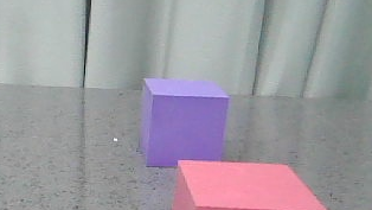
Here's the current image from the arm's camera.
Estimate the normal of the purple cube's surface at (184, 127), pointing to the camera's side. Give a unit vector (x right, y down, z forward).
(0.16, 0.27, -0.95)
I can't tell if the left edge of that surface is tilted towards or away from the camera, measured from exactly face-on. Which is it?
Towards.
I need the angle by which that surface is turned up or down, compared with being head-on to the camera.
18° down.
